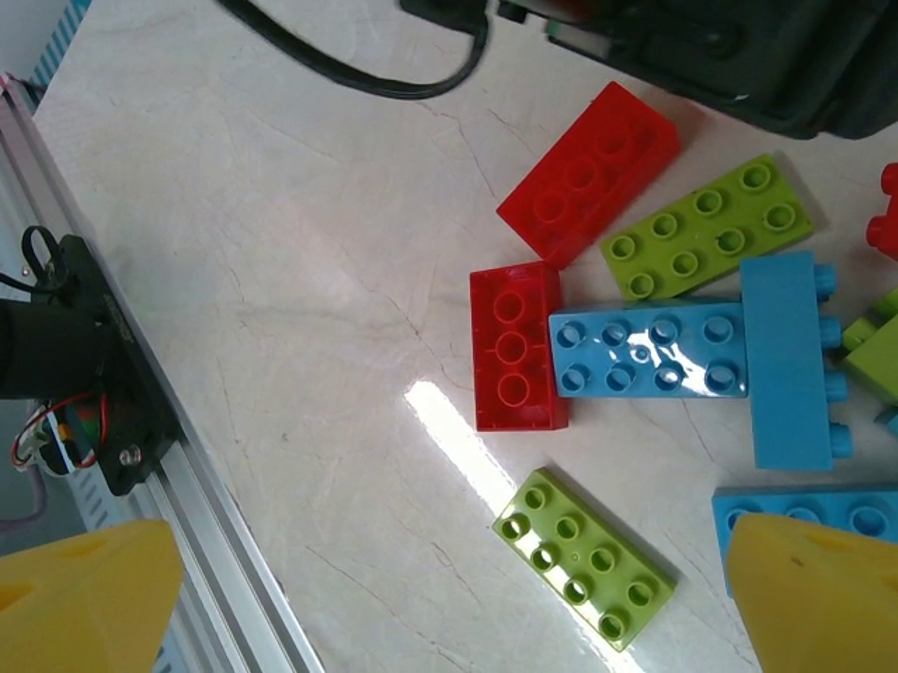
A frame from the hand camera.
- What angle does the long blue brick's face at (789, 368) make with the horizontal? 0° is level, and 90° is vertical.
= 0°.
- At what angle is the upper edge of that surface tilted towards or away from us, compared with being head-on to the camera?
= Away from us by 2°.
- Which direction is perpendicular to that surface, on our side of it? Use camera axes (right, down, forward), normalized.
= [-0.48, -0.09, -0.87]
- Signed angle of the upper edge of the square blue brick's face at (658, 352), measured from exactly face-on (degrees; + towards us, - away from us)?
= 10
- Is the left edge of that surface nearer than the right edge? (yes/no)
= No.
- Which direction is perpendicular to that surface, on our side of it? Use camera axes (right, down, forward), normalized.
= [-0.49, 0.14, -0.86]
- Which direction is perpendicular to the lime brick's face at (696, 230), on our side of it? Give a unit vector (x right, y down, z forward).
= [-0.48, -0.09, -0.87]
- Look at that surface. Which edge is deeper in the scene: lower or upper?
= The upper edge.
